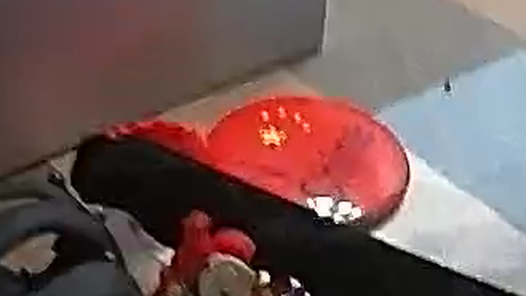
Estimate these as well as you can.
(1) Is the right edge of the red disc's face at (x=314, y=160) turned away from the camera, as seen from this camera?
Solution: yes
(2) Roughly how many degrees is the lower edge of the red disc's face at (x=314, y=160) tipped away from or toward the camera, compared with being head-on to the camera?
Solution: toward by 49 degrees
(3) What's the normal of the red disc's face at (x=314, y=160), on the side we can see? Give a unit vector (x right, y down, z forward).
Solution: [0.12, -0.75, -0.65]
